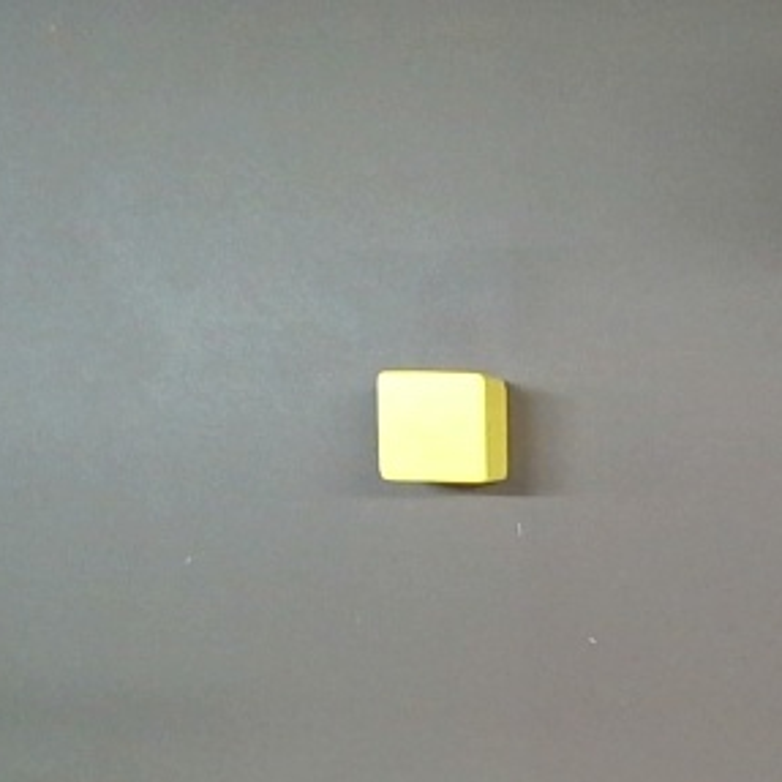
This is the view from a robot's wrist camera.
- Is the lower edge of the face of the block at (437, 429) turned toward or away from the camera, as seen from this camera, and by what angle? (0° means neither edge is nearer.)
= 0°
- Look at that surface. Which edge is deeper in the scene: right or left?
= Left
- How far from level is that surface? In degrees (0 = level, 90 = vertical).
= 3°
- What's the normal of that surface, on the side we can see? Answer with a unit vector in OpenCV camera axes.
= x=-0.25, y=-0.03, z=-0.97
